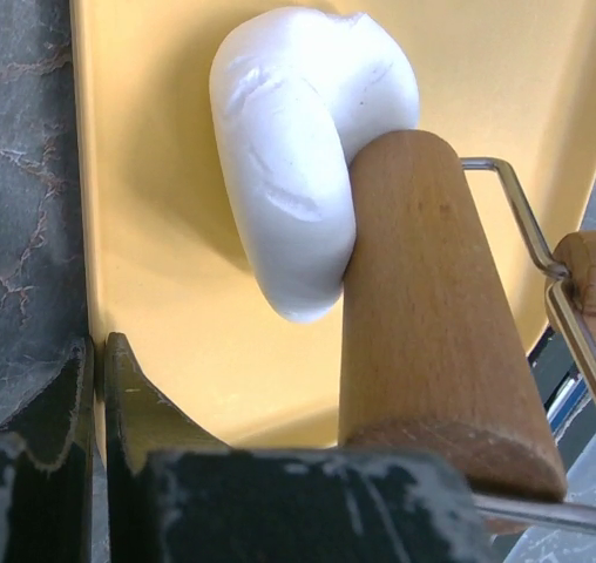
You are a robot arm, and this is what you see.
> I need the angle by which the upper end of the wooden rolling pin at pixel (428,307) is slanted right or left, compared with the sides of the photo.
left by 9 degrees
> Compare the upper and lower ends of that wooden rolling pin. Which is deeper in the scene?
the upper end
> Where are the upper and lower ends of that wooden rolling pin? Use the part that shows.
(400,129) and (456,499)
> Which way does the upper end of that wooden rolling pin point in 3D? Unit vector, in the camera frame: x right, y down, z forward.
[0.05, -0.69, 0.72]
